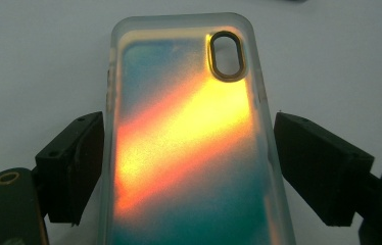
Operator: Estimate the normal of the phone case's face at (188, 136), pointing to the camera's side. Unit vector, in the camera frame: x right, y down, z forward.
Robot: (0.09, -0.32, -0.94)
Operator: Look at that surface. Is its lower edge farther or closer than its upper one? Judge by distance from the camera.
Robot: closer
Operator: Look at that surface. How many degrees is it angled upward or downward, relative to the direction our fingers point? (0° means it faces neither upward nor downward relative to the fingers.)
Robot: up by 36°
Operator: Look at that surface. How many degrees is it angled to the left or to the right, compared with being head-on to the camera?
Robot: right by 5°
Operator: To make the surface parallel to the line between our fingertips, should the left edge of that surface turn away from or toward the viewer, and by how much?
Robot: turn it toward the viewer by 1°
